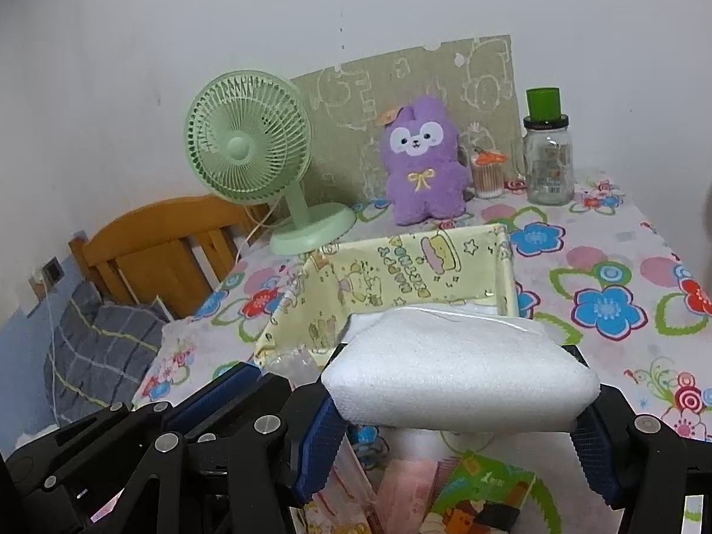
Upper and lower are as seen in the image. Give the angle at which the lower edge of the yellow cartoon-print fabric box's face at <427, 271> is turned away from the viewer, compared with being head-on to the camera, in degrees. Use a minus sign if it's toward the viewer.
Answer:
29
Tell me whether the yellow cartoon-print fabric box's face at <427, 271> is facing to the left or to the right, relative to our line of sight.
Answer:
left
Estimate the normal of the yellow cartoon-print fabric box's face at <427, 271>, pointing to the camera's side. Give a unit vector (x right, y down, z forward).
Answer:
(-0.30, 0.47, -0.83)
